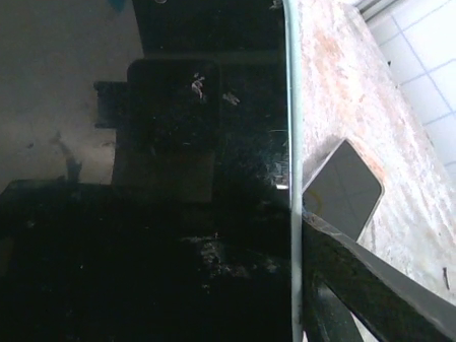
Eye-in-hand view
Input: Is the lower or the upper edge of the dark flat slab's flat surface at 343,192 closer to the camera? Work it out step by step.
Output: Normal (right, down, forward): x=0.66, y=-0.35, z=-0.66
Result: lower
